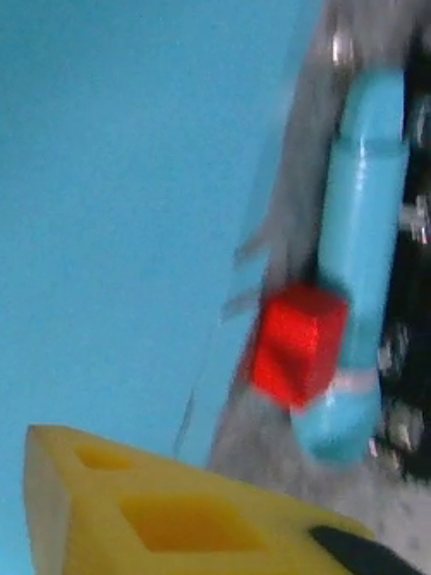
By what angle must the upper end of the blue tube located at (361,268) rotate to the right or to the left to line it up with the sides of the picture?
Turn it to the left by 3 degrees.
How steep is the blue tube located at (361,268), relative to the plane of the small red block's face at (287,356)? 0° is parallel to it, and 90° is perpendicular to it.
2 degrees.
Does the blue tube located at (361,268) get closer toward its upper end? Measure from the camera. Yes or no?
Yes.
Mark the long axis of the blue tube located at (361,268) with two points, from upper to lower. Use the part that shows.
(371,71) and (350,469)
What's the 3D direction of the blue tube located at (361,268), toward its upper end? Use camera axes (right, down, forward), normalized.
x=0.00, y=-0.89, z=-0.46
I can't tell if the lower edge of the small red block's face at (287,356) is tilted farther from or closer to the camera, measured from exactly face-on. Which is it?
Farther from the camera.
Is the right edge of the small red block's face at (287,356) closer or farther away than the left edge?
Closer.
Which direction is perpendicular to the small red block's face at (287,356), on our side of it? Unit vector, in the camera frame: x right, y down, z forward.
x=-0.52, y=0.36, z=-0.77
